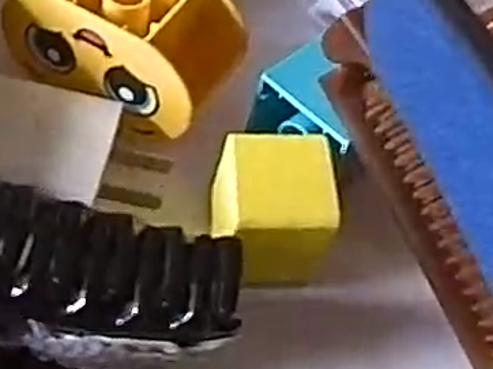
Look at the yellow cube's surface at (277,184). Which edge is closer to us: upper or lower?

The lower edge.

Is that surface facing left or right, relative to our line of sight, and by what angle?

17° right.

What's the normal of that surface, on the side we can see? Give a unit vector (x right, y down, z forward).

x=0.23, y=-0.48, z=-0.84

